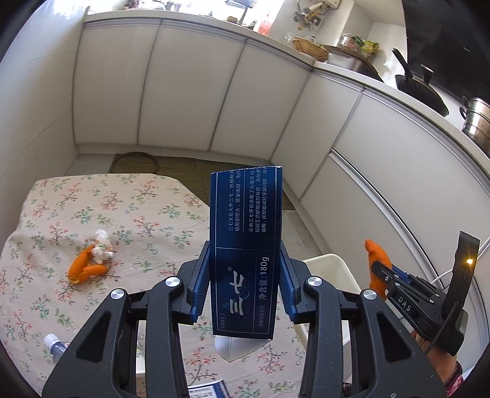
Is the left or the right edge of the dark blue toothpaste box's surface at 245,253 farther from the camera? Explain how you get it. Normal (right, down, forward): [-0.16, -0.08, -0.98]
Result: left
